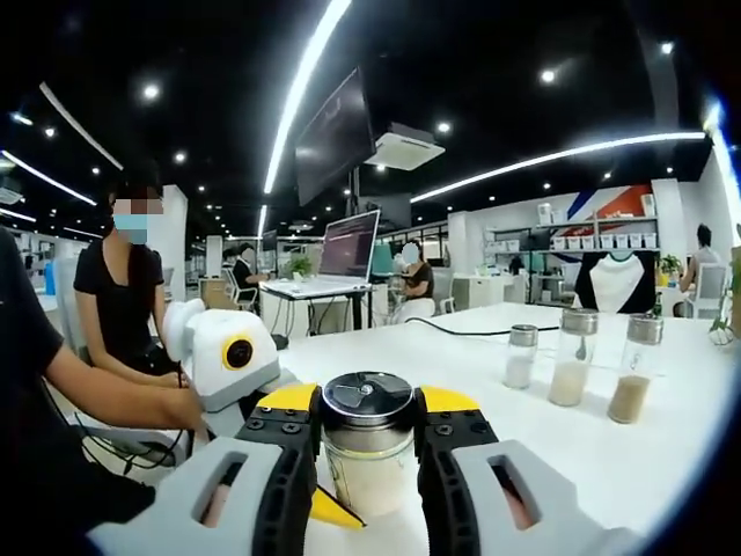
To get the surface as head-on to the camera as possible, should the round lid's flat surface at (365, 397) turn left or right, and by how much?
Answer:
0°
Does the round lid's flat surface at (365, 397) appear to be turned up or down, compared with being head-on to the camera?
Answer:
up
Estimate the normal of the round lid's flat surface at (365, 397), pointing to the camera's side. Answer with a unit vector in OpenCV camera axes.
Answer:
[0.01, -0.97, -0.26]
